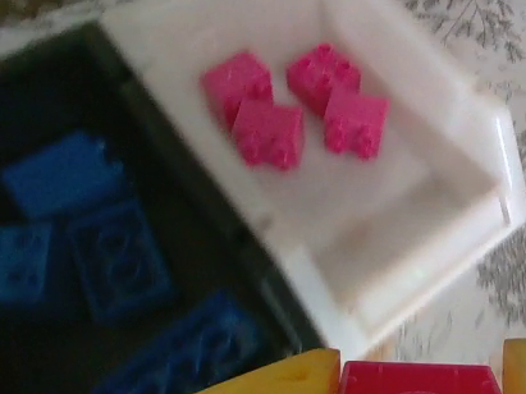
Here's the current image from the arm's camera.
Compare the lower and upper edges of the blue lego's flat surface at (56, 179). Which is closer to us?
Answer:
The lower edge.
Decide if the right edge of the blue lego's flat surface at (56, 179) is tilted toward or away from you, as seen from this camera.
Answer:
Toward me.
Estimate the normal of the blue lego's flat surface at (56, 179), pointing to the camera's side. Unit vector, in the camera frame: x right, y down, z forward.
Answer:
(-0.11, -0.41, -0.90)
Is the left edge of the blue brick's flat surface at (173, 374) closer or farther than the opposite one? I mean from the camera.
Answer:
Farther.
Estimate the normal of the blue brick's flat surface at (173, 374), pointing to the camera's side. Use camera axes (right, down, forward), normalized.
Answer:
(-0.08, -0.42, -0.91)
